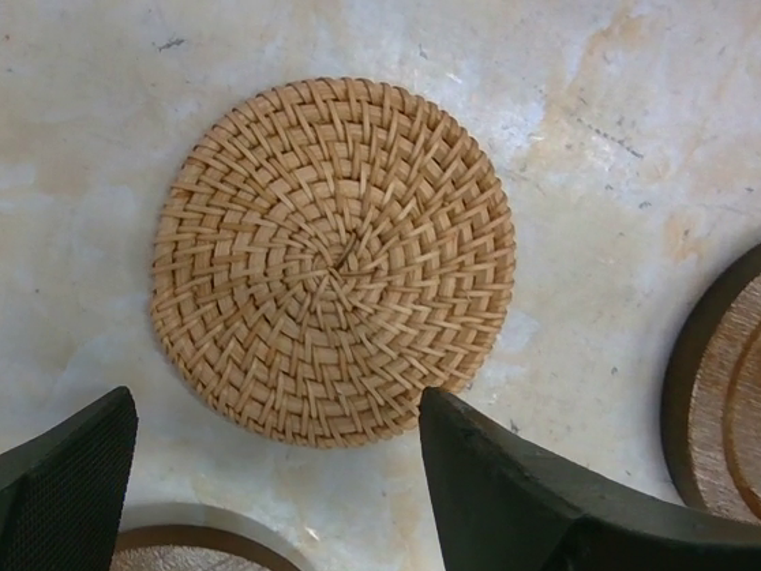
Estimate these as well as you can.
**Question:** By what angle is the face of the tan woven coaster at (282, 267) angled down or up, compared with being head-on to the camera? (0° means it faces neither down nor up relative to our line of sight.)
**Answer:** down by 3 degrees

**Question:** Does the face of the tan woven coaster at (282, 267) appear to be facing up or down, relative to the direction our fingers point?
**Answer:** up

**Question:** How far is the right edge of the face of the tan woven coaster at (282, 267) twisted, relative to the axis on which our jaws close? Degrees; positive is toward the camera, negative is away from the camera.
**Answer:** -3

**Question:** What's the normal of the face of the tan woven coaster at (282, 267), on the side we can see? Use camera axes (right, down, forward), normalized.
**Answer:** x=0.21, y=0.08, z=-0.97

